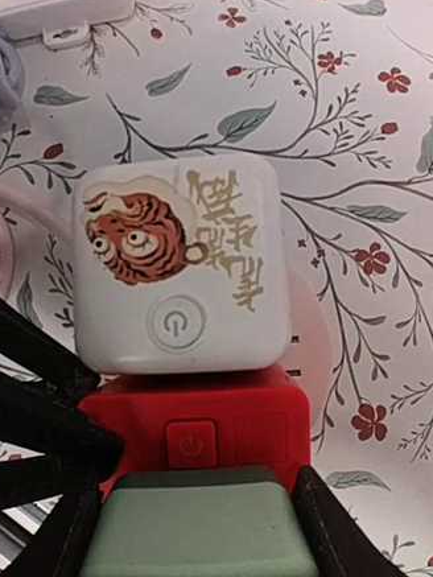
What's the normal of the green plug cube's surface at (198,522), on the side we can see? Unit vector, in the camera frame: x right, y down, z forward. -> [-0.07, -0.99, -0.07]
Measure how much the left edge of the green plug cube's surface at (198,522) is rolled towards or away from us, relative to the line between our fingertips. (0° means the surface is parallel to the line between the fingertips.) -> away by 3 deg
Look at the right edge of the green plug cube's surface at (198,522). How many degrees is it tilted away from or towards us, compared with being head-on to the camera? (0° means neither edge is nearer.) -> towards by 7 deg
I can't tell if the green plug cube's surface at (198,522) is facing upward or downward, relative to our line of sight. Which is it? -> up
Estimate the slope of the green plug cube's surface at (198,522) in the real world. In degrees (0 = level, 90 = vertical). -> 81 deg
